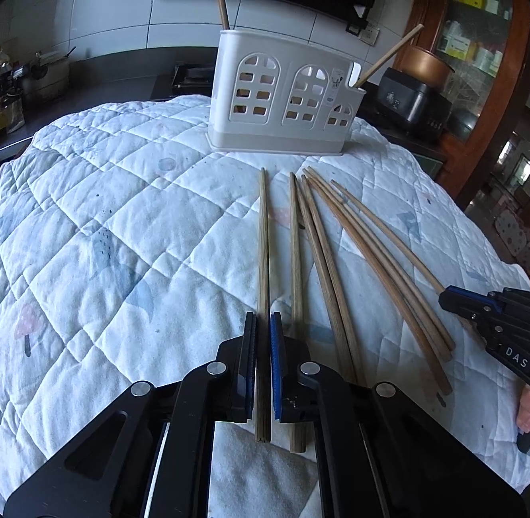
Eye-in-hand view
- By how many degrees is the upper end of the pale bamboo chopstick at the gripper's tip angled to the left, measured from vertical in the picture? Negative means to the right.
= 0
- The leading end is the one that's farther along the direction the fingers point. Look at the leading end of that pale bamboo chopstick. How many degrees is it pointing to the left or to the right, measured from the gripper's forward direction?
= 0 degrees.
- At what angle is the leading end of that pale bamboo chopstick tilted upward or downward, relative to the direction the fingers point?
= Upward by 34 degrees.
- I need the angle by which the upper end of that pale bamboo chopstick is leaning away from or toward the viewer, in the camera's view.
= Away from the viewer by 42 degrees.
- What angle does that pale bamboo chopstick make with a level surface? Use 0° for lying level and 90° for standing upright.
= 1 degree.
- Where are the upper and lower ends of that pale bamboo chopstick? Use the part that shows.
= (263, 168) and (263, 442)
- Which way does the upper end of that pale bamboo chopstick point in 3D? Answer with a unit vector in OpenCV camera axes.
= [0.00, -0.76, 0.65]
